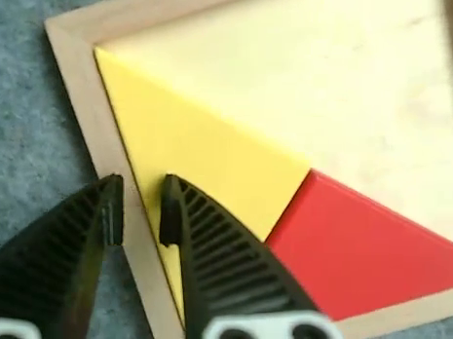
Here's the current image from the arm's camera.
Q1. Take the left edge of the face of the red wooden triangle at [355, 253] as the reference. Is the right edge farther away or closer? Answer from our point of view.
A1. farther away

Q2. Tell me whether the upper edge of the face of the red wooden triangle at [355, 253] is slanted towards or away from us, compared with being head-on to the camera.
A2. towards

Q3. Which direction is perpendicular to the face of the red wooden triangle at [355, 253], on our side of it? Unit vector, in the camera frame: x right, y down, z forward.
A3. (0.19, 0.34, -0.92)

